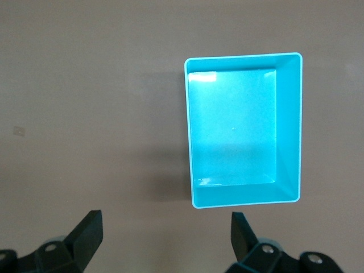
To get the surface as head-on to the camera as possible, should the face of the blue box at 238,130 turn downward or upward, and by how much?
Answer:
turn it 6 deg up
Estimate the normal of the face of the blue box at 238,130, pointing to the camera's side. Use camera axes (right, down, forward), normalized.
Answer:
[0.01, 0.13, -0.99]
